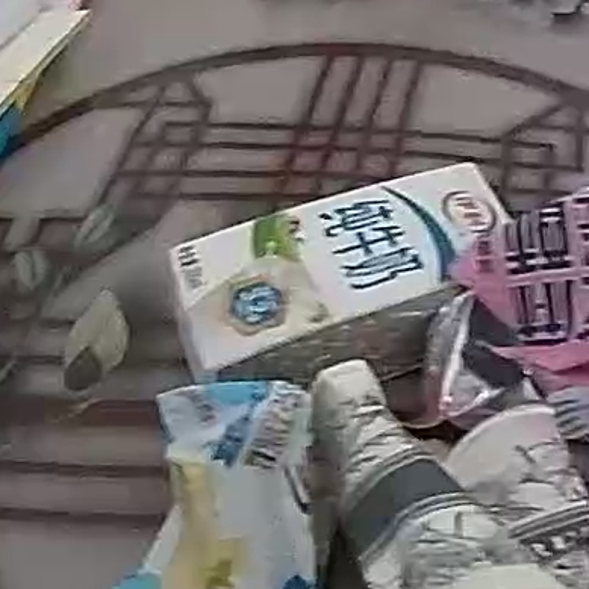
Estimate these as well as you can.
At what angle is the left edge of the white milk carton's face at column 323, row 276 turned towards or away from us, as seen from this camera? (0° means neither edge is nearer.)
2 degrees away

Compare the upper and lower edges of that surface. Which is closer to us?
Lower

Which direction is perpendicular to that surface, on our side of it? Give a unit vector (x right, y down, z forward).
(-0.06, -0.67, -0.74)

